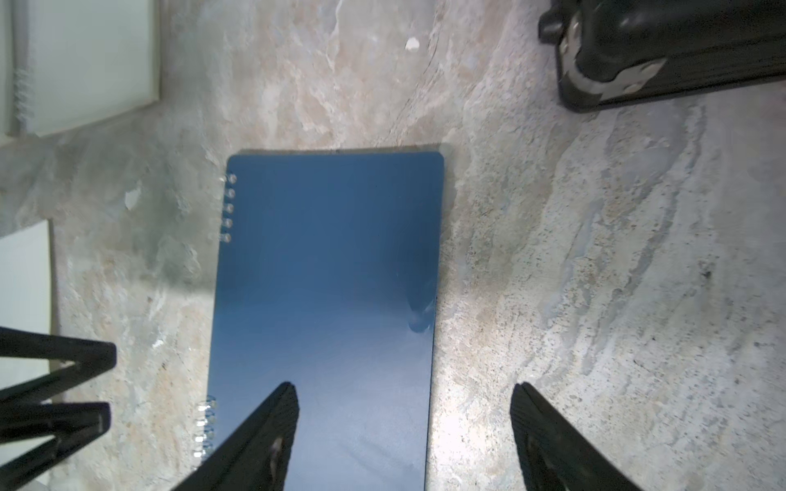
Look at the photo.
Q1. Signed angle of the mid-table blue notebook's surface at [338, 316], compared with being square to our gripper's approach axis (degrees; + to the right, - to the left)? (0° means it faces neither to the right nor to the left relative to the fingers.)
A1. -15

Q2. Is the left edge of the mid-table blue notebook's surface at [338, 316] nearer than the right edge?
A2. no

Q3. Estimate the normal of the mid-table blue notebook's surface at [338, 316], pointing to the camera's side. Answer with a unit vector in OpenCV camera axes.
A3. [-0.24, -0.03, -0.97]

